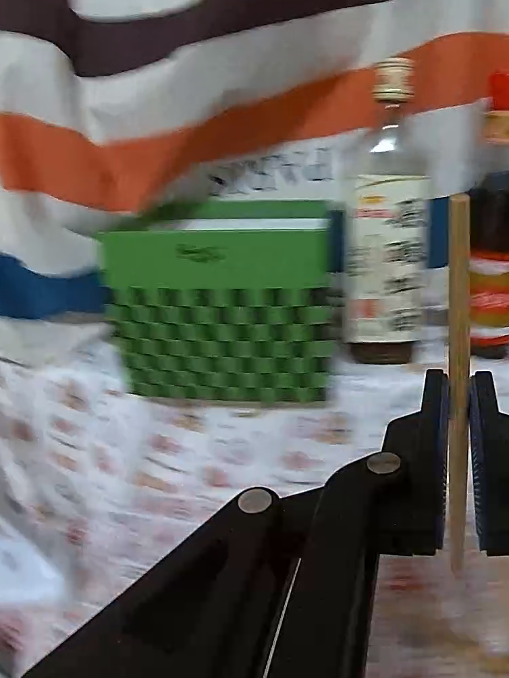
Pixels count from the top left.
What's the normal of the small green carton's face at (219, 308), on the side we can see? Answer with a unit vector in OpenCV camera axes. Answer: [-0.17, 0.46, -0.87]
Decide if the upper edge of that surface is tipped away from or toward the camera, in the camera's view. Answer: Toward
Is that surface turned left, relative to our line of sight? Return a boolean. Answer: True
